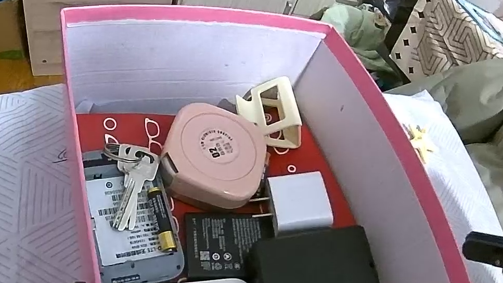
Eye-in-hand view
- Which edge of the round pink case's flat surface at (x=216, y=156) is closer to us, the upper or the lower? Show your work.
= Normal (right, down, forward): (0.36, -0.52, -0.78)
Result: the lower edge
